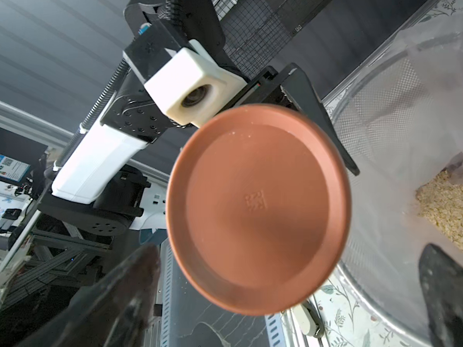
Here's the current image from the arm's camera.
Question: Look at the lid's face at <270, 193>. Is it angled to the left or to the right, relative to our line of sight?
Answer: left

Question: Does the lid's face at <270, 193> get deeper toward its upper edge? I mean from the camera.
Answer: no

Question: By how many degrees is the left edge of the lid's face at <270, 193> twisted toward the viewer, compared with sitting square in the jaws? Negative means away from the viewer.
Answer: -8

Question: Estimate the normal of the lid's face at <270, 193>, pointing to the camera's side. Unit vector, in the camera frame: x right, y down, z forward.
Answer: (-0.35, 0.08, -0.93)

